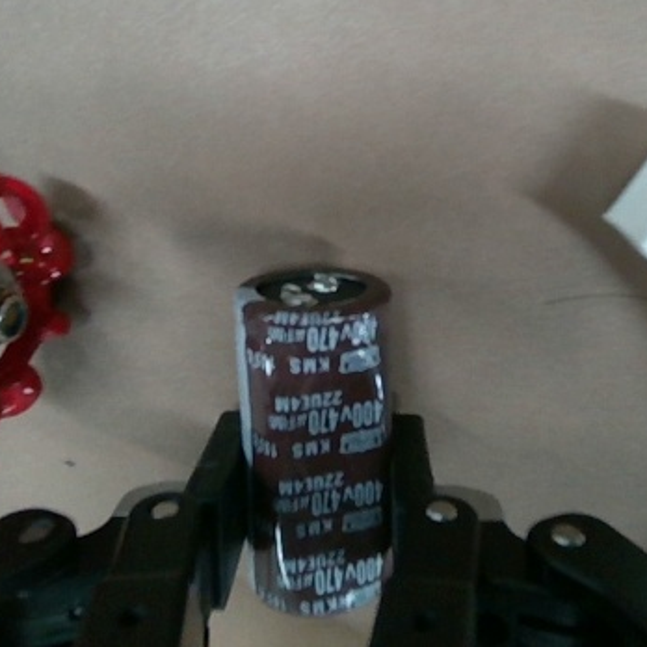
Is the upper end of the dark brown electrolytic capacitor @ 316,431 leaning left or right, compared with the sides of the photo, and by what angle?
left by 3°
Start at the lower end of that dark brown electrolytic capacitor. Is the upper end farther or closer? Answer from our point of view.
closer
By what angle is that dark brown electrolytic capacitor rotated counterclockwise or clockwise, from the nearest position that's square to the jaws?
counterclockwise by 1°
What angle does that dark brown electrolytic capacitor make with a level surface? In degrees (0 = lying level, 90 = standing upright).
6°
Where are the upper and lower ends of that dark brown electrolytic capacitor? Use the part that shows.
307,268 and 326,614
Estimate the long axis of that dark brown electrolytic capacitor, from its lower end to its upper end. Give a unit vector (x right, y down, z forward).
x=-0.05, y=-0.97, z=-0.24
